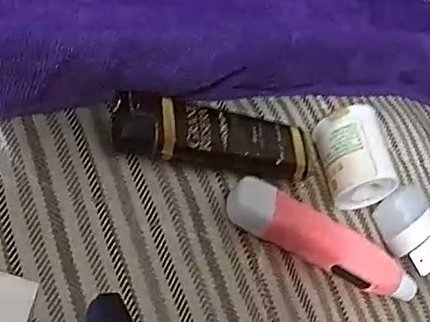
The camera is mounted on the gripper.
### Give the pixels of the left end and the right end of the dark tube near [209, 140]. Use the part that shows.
[106, 118] and [311, 164]

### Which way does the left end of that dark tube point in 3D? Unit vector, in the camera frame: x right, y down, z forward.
x=-0.87, y=-0.18, z=-0.45

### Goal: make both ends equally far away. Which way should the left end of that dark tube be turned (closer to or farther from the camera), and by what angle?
turn it 27 deg farther from the camera

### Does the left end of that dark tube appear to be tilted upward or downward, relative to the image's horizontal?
upward

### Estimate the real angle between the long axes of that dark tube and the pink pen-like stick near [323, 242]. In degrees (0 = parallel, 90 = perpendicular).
19 deg

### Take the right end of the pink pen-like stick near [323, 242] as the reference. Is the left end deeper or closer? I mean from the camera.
closer

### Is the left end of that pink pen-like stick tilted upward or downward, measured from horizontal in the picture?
upward

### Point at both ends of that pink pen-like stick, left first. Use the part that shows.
[229, 193] and [414, 293]

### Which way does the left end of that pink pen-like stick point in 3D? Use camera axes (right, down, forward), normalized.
x=-0.87, y=-0.43, z=-0.24

